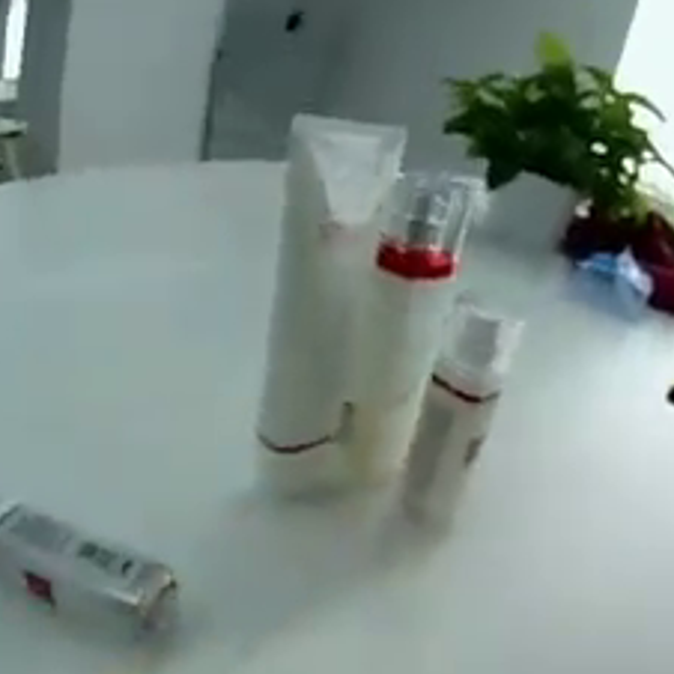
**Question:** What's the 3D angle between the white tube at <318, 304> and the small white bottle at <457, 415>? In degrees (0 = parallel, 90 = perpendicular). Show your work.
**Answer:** Ends: lower <287, 493>; upper <351, 119>
Axis, upper to lower (right, down, forward): (-0.17, 0.91, 0.37)
Other ends: upper <491, 310>; lower <421, 521>
Other axis, lower to upper: (0.19, -0.93, -0.33)
Result: 3°

